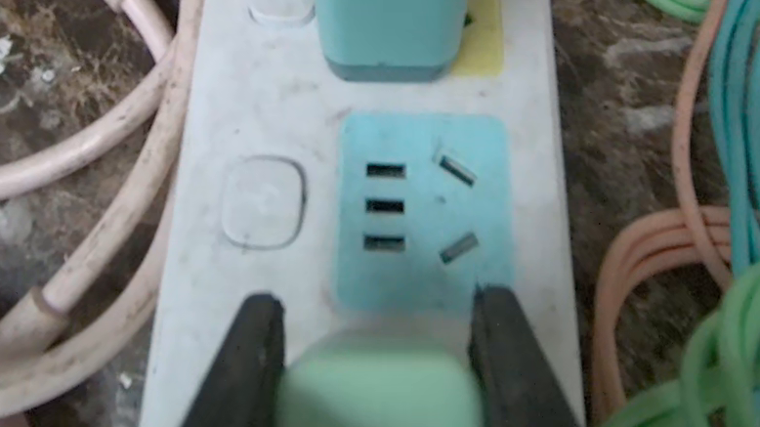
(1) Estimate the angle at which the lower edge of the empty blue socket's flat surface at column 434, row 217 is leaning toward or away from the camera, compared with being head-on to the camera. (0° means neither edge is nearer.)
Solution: toward by 6°
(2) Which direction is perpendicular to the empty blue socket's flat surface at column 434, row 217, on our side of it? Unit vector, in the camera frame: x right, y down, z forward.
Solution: [-0.01, -0.10, -0.99]
